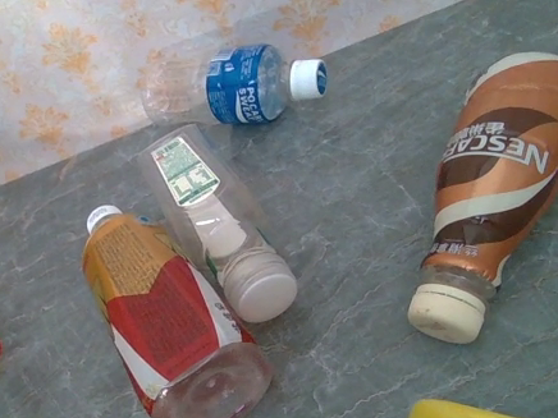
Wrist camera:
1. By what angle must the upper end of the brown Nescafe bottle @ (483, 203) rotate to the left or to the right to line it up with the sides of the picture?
Turn it 17 degrees left.
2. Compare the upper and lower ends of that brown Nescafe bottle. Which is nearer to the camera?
Lower.
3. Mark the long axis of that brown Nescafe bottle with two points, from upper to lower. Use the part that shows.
(530, 52) and (442, 340)
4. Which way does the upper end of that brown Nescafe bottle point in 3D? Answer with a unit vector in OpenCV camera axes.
[0.33, -0.90, 0.29]
